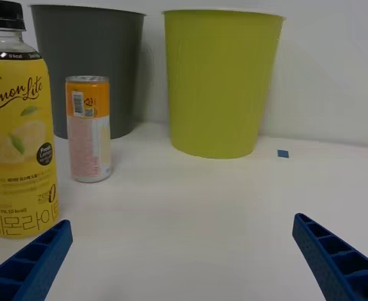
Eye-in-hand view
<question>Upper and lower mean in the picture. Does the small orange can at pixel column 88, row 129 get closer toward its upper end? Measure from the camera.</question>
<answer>yep</answer>
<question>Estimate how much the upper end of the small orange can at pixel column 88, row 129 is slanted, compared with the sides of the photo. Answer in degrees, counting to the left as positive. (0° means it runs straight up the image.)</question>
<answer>3</answer>
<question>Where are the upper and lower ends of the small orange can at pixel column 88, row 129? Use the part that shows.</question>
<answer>column 86, row 76 and column 91, row 182</answer>
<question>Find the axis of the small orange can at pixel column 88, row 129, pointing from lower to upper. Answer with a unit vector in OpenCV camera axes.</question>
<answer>(0.05, -0.94, -0.34)</answer>
